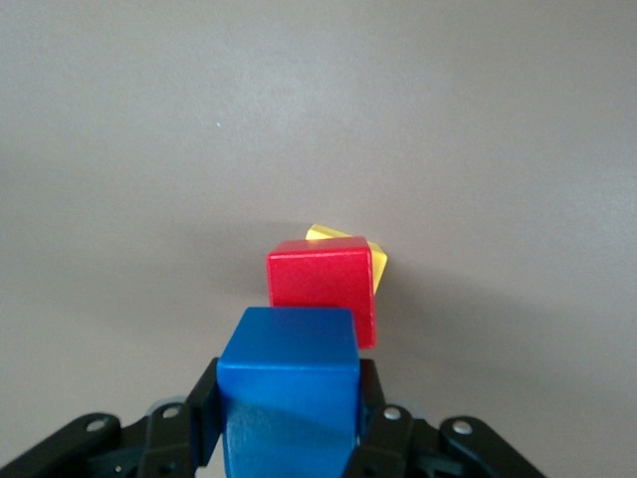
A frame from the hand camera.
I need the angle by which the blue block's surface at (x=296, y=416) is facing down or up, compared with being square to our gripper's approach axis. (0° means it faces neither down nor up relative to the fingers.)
Down by 3 degrees.
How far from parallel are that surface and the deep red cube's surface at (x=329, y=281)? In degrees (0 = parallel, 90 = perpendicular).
5 degrees.
